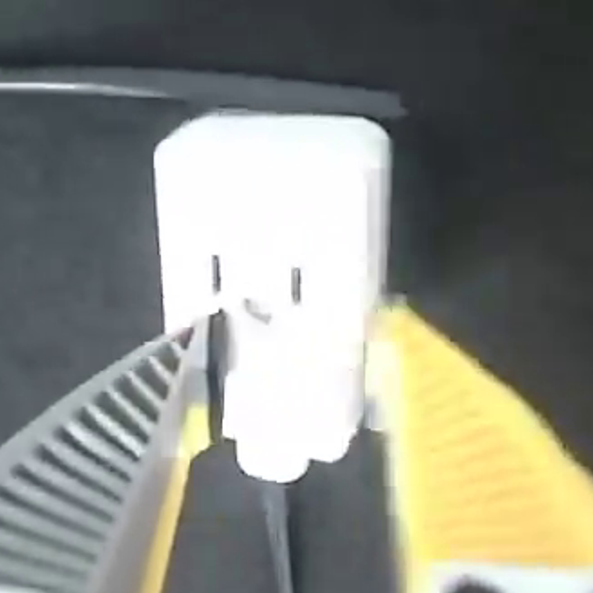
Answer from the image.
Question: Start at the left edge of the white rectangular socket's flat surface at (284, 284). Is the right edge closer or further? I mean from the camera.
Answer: closer

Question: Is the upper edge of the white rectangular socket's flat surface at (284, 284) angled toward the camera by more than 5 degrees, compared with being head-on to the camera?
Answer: yes

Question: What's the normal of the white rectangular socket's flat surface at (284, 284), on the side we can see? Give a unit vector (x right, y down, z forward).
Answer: [-0.18, 0.42, -0.89]

